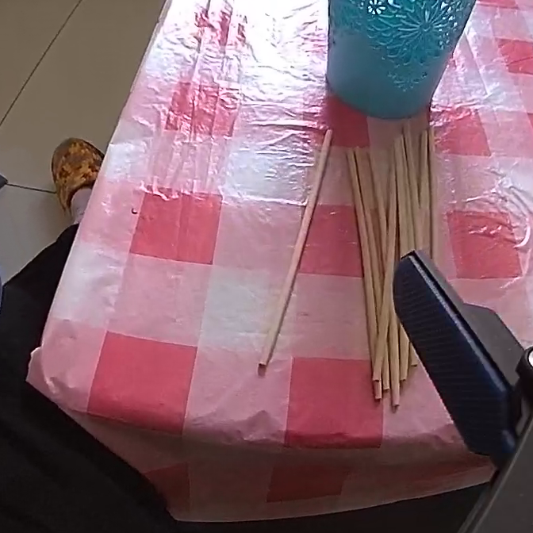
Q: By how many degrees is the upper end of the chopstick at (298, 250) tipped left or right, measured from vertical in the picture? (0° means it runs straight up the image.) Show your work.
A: Ends: upper (328, 129); lower (261, 369)
Result: 16° right
